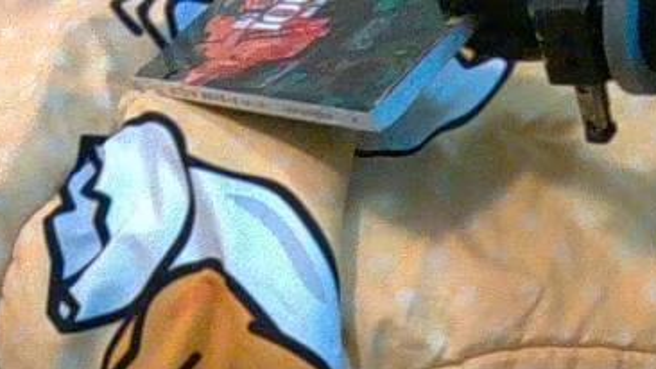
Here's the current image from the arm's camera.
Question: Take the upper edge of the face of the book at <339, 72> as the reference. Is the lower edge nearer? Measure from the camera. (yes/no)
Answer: Yes

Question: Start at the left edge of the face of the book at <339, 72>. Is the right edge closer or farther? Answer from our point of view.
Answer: Closer

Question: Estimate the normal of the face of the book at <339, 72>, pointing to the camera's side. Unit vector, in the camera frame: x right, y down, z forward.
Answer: x=-0.39, y=-0.76, z=-0.52

